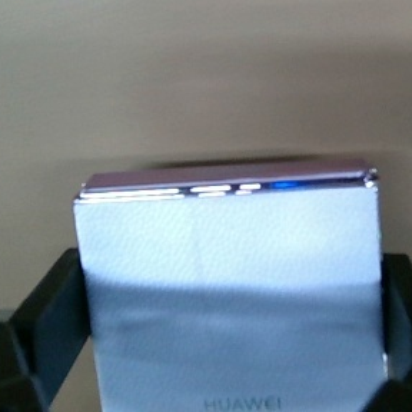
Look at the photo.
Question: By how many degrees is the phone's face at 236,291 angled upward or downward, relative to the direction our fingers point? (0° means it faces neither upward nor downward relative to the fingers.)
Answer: 1° up

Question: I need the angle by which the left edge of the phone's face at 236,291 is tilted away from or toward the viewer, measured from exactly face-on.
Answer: 6° away

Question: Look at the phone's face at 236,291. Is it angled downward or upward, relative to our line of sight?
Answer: down

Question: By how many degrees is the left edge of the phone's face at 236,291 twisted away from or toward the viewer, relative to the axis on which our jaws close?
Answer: 2° away

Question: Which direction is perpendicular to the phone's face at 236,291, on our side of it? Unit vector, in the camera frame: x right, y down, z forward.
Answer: (-0.15, 0.32, -0.93)

